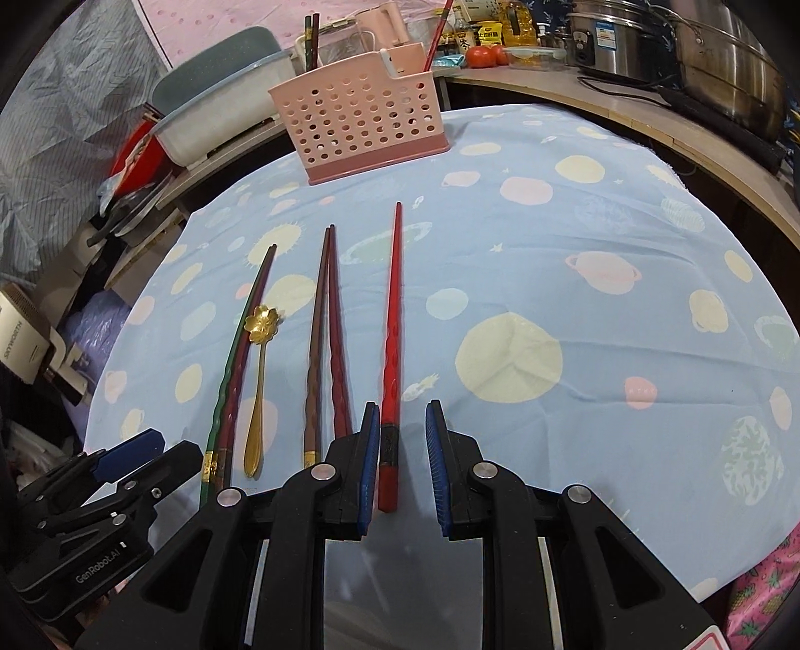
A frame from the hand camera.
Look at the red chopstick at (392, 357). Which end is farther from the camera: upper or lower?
Upper.
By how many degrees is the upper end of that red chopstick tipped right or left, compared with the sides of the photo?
2 deg right.
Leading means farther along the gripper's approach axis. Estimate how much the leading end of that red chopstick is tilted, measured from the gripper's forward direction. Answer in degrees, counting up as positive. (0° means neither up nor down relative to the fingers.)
37
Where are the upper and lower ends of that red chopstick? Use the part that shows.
(399, 202) and (386, 512)
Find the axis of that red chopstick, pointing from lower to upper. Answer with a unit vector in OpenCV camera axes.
(0.02, -0.76, 0.64)
